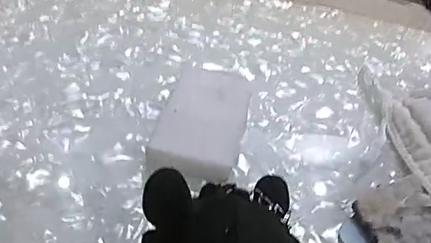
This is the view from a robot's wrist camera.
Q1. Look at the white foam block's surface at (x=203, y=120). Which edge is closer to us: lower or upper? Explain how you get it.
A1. Normal (right, down, forward): [0.14, -0.72, -0.68]
Result: lower

